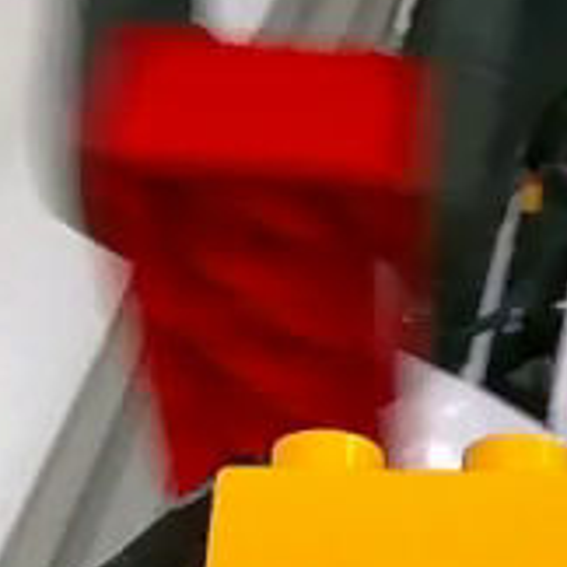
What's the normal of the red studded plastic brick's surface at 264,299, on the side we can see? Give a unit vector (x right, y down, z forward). x=-0.14, y=0.68, z=-0.72
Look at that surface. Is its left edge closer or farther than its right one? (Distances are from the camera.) Farther.
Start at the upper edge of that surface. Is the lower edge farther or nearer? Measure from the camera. Farther.
